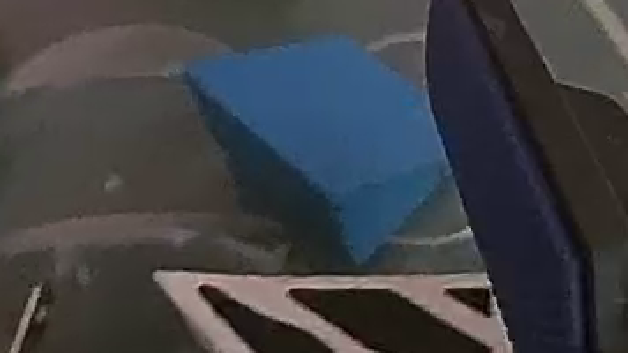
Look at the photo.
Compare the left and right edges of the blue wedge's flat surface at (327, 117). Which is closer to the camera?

left

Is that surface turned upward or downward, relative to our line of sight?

up

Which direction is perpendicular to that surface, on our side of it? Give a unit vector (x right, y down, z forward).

[0.37, -0.65, -0.66]

